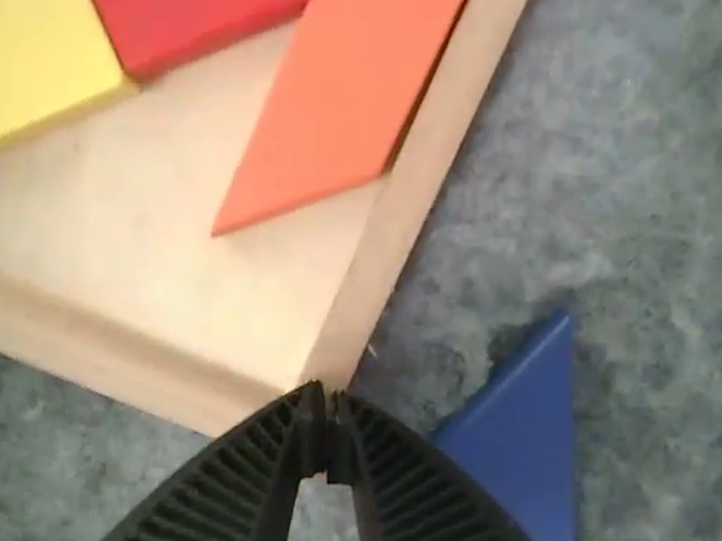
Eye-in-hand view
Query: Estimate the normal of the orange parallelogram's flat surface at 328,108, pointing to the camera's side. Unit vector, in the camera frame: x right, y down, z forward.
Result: x=-0.04, y=0.13, z=-0.99
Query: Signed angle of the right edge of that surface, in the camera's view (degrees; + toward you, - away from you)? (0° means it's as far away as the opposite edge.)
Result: 5
